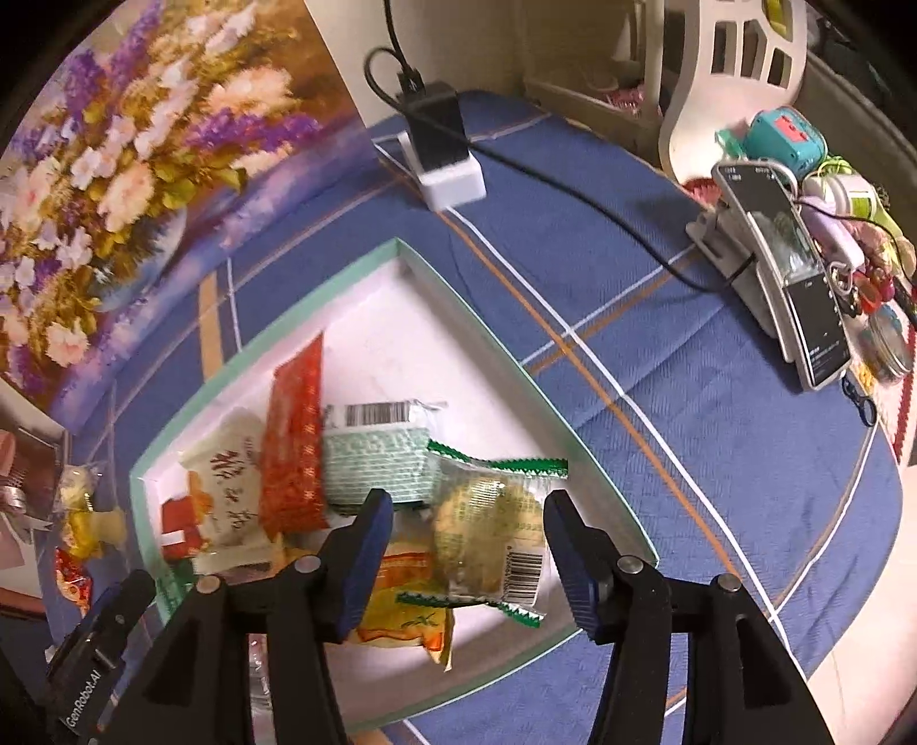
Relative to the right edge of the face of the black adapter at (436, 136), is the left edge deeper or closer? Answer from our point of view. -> Closer
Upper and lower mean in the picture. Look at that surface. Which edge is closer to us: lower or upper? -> Upper
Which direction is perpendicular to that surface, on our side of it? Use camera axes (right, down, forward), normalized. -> x=0.26, y=0.88, z=-0.40
